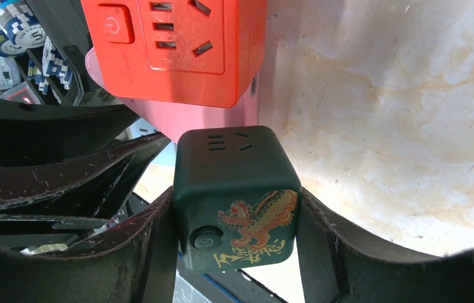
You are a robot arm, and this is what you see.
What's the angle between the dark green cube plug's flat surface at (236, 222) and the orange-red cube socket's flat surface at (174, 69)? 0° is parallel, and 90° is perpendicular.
22 degrees.
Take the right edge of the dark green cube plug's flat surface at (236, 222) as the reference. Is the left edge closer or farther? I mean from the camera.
Closer.
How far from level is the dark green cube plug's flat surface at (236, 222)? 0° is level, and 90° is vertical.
44 degrees.
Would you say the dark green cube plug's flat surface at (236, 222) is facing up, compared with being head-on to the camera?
No.
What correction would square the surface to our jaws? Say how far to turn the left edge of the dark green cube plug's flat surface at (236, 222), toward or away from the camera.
Turn it away from the camera by 9 degrees.
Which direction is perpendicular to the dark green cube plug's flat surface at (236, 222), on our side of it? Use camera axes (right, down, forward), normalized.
(0.12, 0.46, -0.88)
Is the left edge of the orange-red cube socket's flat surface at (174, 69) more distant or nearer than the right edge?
More distant.
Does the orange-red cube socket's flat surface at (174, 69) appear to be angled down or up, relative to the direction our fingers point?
Up.
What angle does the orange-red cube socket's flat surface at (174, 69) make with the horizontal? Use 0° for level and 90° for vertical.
24 degrees.
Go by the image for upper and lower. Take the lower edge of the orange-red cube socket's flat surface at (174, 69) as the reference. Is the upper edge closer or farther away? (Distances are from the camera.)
Closer.
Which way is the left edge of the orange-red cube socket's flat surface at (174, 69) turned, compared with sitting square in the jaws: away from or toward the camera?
Away.
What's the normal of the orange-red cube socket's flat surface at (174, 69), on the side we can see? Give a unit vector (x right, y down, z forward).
(-0.23, 0.59, -0.77)
